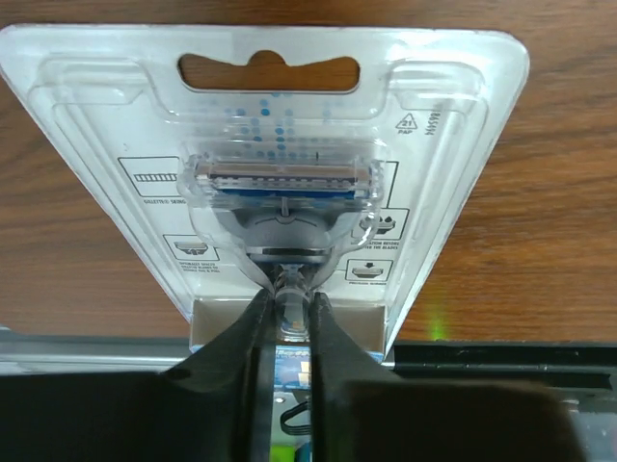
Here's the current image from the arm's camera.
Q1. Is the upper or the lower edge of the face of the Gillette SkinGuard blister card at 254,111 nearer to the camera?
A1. The upper edge

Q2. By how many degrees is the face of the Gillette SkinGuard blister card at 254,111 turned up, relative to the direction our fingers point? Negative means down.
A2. -5

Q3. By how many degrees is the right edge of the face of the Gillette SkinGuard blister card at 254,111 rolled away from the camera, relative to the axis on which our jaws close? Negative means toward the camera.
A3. -3

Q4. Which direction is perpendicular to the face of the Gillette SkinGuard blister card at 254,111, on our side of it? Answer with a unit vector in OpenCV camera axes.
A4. (-0.05, 0.80, -0.60)

